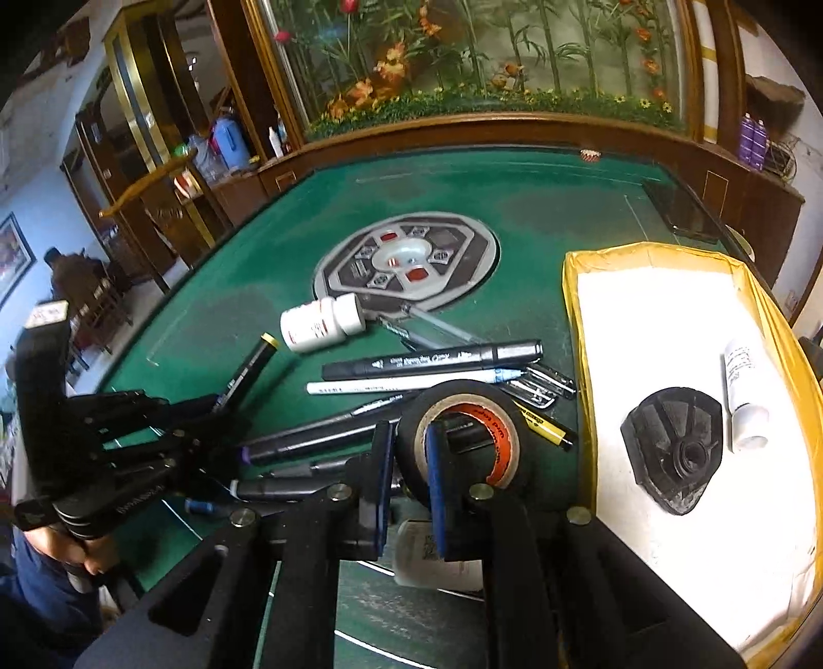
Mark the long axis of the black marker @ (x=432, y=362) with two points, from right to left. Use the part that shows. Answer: (x=542, y=350) and (x=321, y=372)
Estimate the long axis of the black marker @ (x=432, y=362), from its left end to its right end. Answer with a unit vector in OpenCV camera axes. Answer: x=0.95, y=-0.12, z=-0.30
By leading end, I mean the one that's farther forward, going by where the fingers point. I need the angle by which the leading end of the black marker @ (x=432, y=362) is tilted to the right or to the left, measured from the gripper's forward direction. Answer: To the left by 74°
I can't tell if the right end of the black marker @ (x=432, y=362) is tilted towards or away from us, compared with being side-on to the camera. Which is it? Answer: Towards us
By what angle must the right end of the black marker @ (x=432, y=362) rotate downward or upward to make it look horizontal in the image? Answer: Turn it downward by 6°
